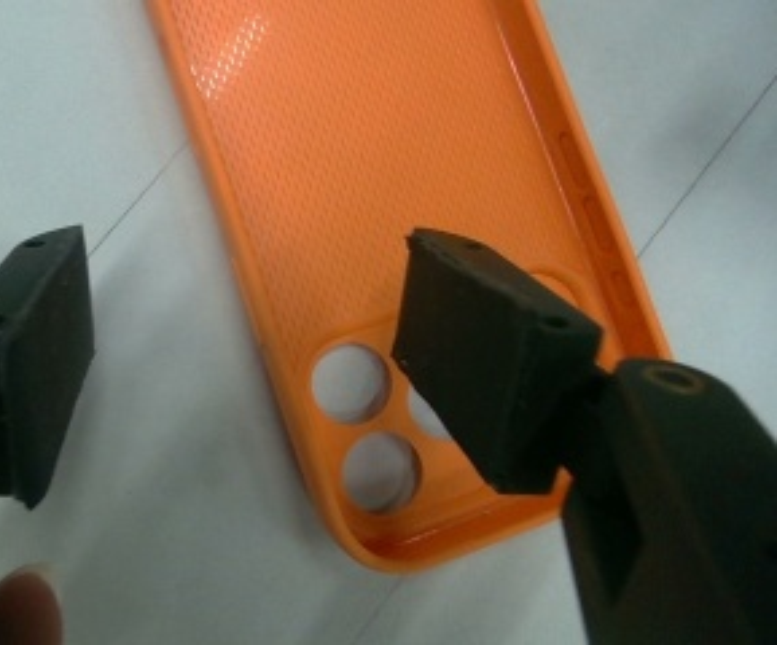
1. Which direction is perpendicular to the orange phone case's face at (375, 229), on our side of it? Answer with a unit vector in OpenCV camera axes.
[0.37, -0.07, -0.93]
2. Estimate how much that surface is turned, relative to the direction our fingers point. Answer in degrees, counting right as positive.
5
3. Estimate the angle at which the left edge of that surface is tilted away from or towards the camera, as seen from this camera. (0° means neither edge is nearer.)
towards by 21°
